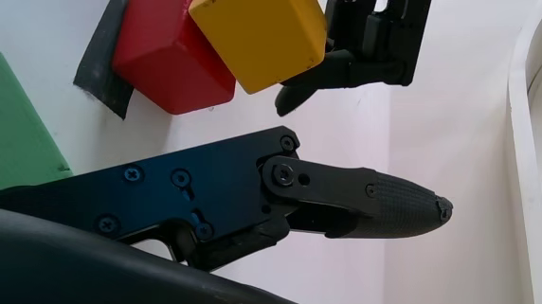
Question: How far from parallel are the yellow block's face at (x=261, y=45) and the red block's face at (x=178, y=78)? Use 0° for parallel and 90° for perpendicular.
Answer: 20°

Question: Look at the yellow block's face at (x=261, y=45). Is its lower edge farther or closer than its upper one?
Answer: Farther

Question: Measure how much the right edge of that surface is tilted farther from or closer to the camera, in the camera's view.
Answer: Closer to the camera by 9°

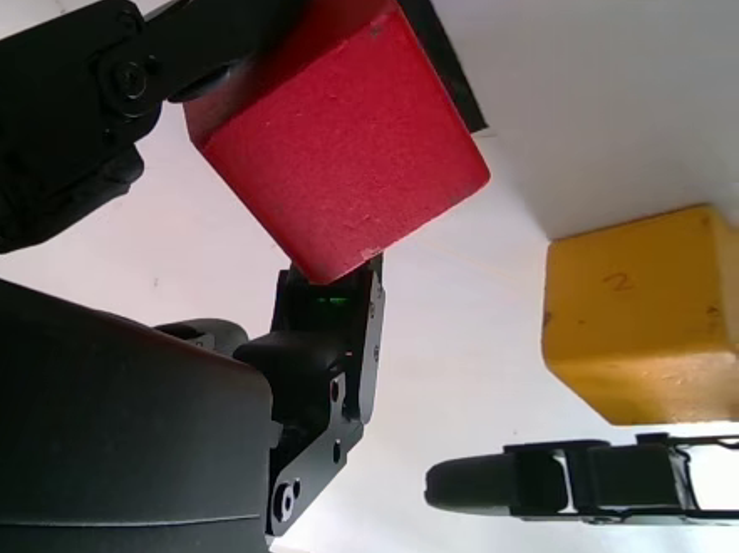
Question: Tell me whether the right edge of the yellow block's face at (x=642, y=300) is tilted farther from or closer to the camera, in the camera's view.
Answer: Closer to the camera

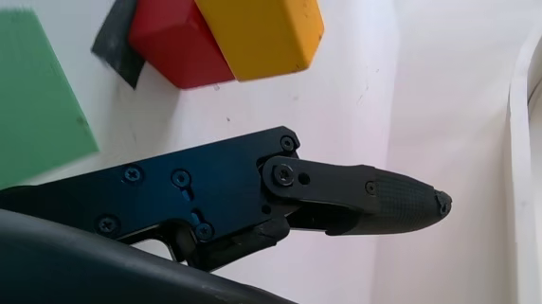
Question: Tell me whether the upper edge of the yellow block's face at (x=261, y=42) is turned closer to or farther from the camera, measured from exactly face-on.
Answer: Closer to the camera

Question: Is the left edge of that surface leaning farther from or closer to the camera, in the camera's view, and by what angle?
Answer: Farther from the camera by 18°

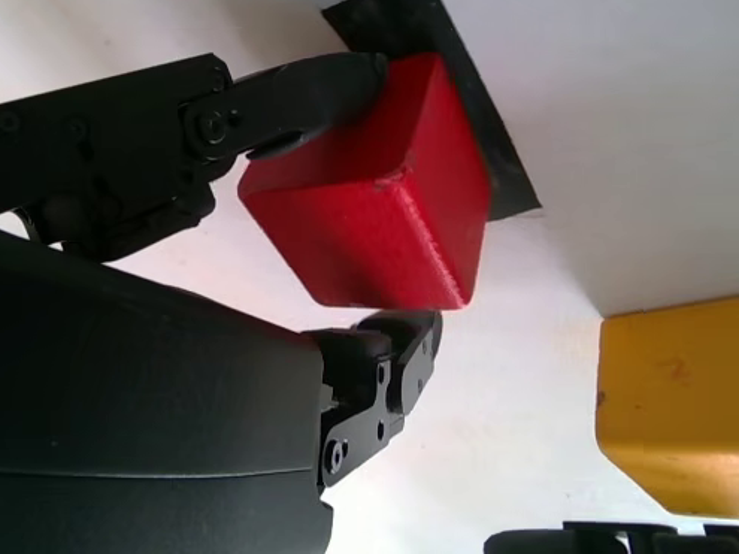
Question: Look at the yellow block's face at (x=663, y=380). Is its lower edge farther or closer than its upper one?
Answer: Closer

